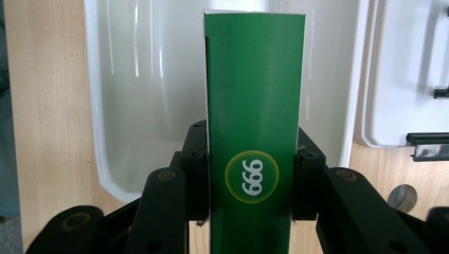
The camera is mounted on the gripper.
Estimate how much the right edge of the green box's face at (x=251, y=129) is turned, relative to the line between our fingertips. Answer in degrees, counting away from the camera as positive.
0
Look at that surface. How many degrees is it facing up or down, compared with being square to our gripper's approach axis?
Up by 7°.
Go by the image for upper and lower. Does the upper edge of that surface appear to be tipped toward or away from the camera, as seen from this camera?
Toward.
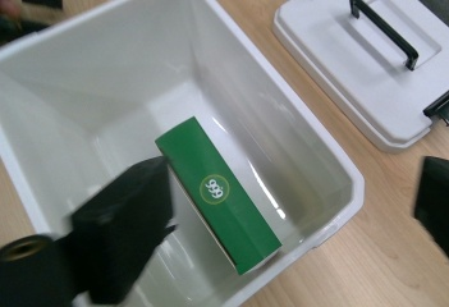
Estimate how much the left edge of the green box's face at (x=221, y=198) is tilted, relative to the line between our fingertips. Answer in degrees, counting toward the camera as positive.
1
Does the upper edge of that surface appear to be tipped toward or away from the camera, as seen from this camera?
Away.
